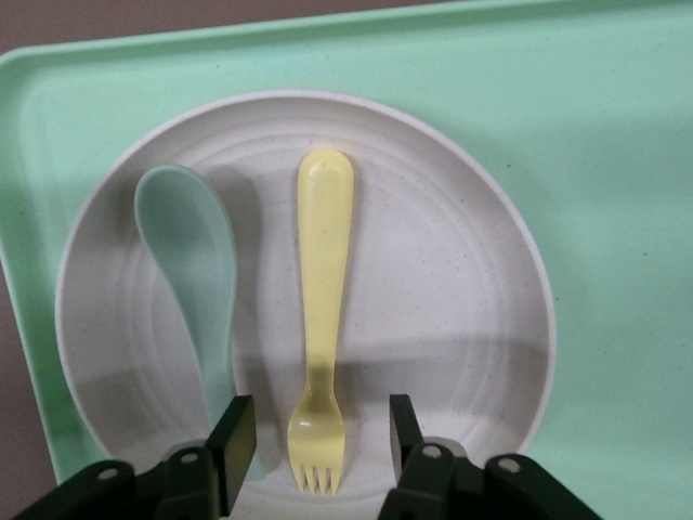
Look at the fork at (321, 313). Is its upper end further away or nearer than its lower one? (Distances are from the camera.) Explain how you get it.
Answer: Ends: upper (327, 149); lower (315, 493)
Axis, lower to upper (right, down, forward): [0.04, -0.98, -0.20]
Result: Nearer
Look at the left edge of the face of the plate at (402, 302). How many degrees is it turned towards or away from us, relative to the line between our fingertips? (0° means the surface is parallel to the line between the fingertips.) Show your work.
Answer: Normal (right, down, forward): [-0.07, 0.21, -0.98]
Line between the fingertips: [1.00, -0.01, 0.00]
Result: Away by 4 degrees
